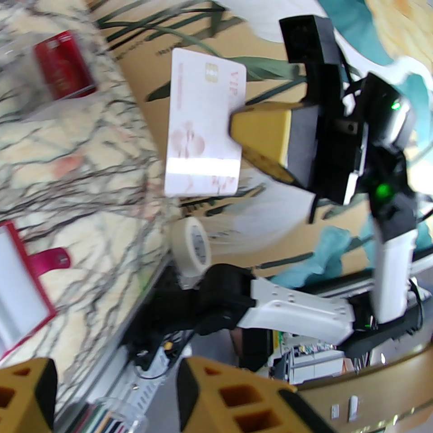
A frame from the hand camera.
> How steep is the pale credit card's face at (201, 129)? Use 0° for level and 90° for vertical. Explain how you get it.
Normal (right, down, forward): [0.53, 0.30, -0.79]
Up: [0.94, -0.25, -0.24]
Result: 52 degrees
